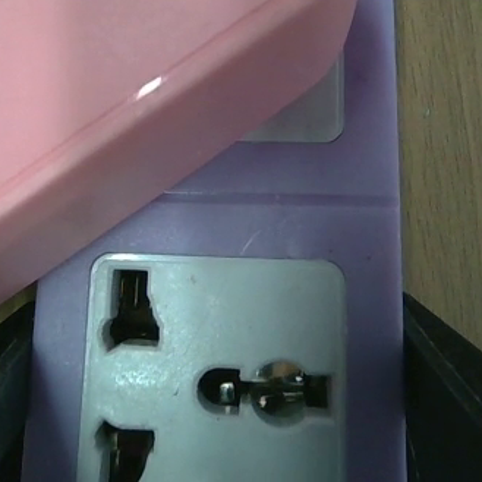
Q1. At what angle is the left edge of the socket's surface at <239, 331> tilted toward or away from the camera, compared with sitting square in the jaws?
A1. away by 6 degrees

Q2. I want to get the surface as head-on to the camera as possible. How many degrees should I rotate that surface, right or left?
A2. turn it right by 4 degrees

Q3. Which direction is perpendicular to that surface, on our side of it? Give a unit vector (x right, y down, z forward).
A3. x=-0.07, y=0.02, z=-1.00

